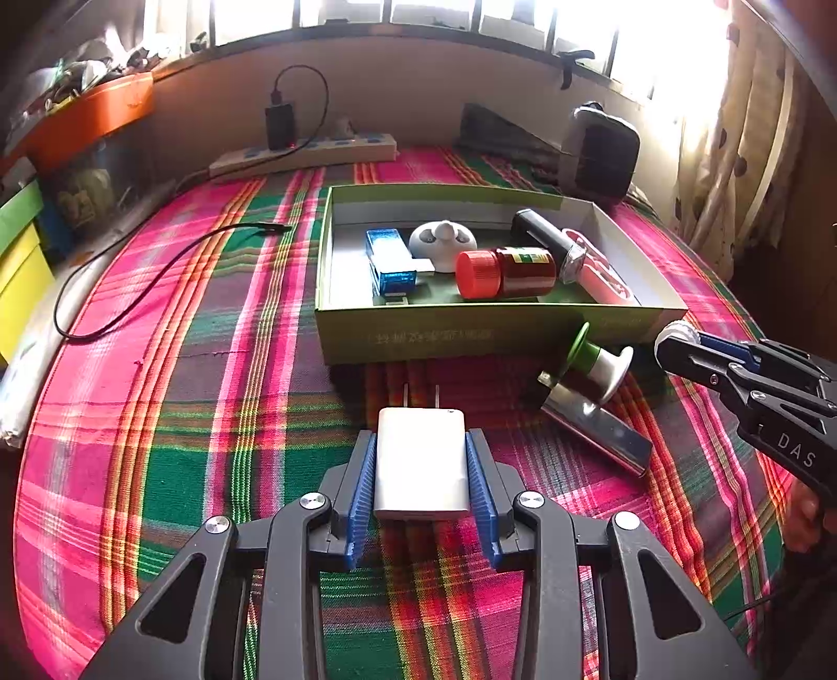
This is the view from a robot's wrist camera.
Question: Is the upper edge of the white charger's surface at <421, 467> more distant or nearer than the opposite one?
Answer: More distant.

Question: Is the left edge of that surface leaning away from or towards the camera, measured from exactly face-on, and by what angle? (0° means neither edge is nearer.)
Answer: 6 degrees towards the camera.

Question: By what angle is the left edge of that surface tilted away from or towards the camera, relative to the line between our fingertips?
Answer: 4 degrees towards the camera.

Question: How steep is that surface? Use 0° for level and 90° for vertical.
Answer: 0 degrees.

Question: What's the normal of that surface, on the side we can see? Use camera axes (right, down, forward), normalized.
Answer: x=0.09, y=-0.66, z=-0.75

